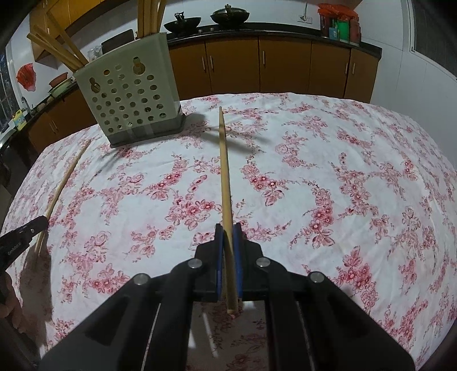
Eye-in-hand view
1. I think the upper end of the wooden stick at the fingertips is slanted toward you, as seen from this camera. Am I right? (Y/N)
N
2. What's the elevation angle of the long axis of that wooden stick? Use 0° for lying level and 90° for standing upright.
4 degrees.
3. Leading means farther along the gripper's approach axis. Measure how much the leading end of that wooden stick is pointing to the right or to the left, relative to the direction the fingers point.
3 degrees left.
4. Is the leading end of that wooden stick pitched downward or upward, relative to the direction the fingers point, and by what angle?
31 degrees up.
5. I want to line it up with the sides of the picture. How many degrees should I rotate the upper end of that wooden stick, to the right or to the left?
Turn it 3 degrees right.
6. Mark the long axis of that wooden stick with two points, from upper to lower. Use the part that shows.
(221,106) and (233,314)
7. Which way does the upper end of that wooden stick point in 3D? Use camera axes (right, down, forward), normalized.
(-0.05, -0.71, 0.70)
